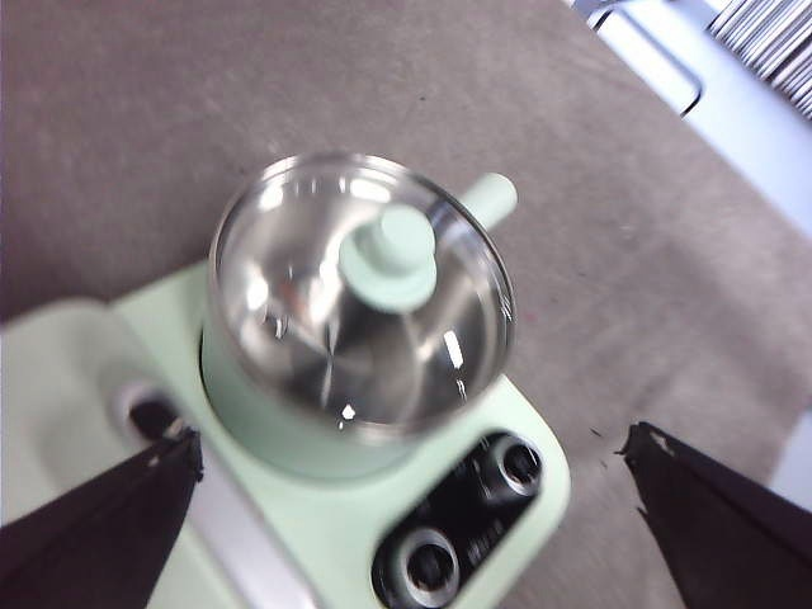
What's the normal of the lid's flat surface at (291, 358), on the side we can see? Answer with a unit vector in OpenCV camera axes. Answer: (0.34, -0.47, -0.81)
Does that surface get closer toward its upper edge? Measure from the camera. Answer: no
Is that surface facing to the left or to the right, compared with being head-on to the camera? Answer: right
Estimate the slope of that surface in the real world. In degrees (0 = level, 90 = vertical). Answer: 0°
